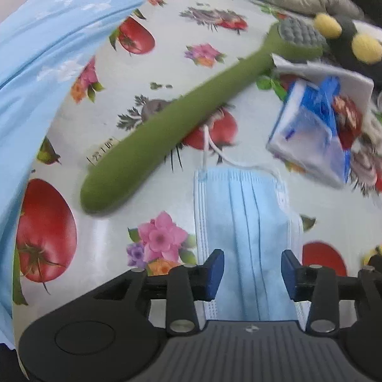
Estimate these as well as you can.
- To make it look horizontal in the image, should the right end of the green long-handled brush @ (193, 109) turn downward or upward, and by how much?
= turn it downward by 39°
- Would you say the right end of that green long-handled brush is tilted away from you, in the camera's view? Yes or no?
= yes
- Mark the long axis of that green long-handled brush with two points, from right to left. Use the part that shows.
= (315, 26) and (88, 214)
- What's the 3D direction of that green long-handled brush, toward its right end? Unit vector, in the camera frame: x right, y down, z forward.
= x=0.60, y=-0.71, z=0.37
